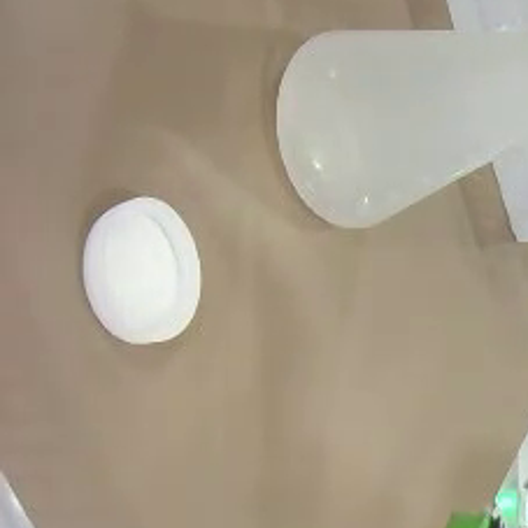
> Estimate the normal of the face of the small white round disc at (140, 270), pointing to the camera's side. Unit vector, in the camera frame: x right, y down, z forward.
[0.74, -0.12, -0.66]
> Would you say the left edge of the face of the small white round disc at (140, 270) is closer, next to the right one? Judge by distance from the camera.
Yes.
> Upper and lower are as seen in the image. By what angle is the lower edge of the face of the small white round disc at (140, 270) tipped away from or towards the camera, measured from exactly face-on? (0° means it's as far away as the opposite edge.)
9 degrees towards the camera.
